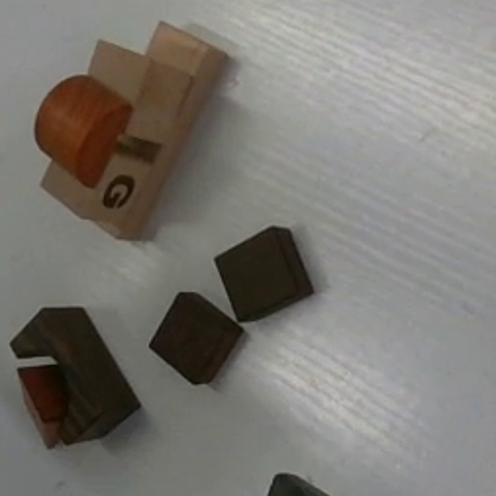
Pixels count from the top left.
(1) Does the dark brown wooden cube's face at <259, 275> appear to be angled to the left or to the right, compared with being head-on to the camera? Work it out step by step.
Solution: Normal (right, down, forward): (-0.45, -0.05, -0.89)
Result: Left.
